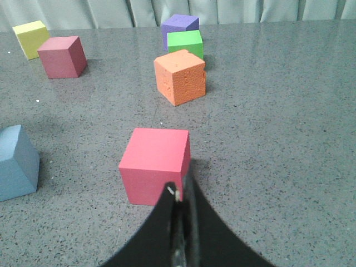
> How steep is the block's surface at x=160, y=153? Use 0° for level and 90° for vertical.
0 deg
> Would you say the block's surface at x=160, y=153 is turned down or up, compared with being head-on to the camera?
Up
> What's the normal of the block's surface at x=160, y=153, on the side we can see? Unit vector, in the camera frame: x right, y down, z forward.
(-0.07, -0.75, -0.66)
